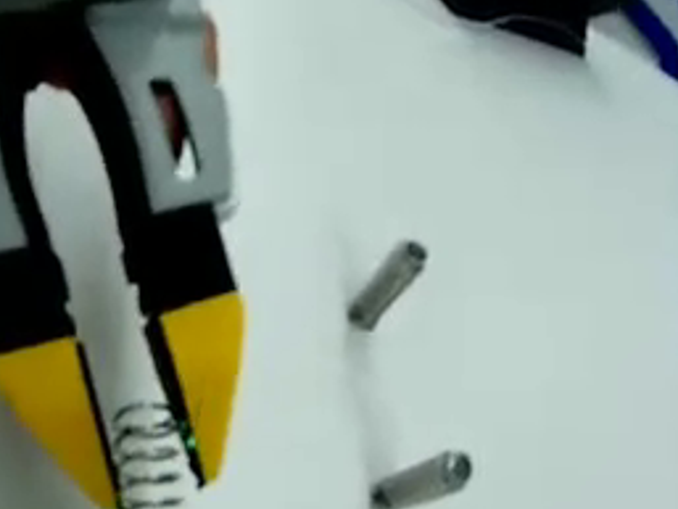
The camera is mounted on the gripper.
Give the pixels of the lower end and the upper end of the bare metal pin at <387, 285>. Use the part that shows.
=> <353, 324> and <419, 245>
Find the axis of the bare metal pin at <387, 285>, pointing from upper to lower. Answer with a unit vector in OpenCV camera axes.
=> (-0.37, 0.56, 0.74)
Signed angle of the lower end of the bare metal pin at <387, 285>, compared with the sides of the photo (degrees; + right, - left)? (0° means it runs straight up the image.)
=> -40
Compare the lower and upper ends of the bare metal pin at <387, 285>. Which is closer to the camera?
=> Upper
